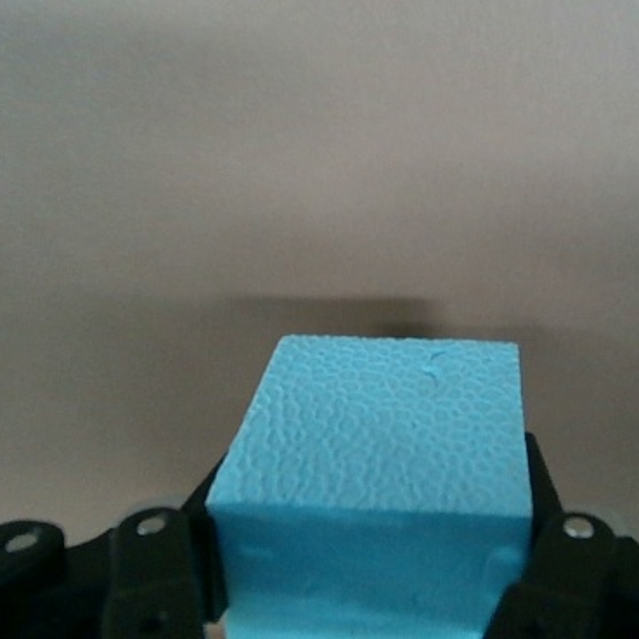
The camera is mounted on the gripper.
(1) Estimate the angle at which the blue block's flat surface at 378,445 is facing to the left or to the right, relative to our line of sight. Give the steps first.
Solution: Normal (right, down, forward): (-0.04, -0.82, -0.57)
Result: 0°.
